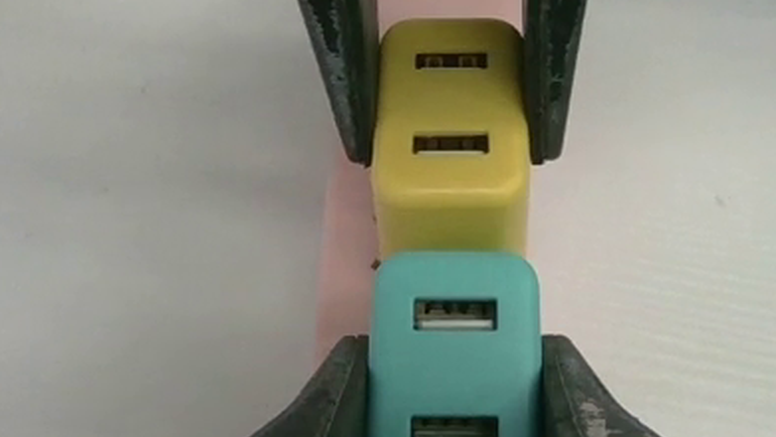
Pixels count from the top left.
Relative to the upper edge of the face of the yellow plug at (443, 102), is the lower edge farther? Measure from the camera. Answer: No
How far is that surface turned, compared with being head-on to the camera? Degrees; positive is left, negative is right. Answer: 2
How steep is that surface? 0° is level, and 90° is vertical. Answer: 5°
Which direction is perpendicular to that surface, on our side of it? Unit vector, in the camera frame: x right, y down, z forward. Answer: [-0.09, -0.48, -0.87]
